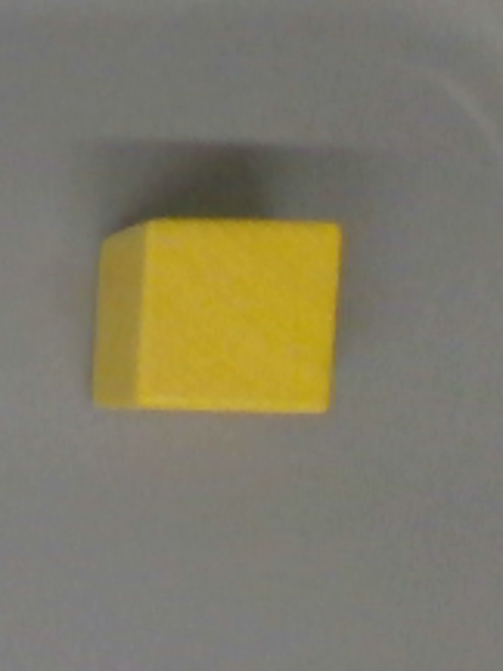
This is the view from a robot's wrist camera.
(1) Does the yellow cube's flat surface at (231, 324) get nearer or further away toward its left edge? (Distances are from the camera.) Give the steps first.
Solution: Normal (right, down, forward): [0.32, -0.08, -0.94]
Result: nearer
